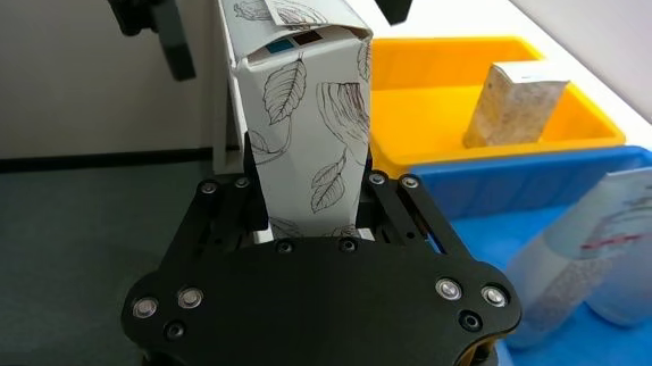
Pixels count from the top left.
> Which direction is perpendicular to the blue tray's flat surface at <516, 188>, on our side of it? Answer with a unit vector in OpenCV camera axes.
x=0.28, y=0.71, z=-0.65
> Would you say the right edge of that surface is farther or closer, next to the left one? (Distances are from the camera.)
Farther
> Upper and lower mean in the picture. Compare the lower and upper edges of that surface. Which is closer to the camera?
Upper
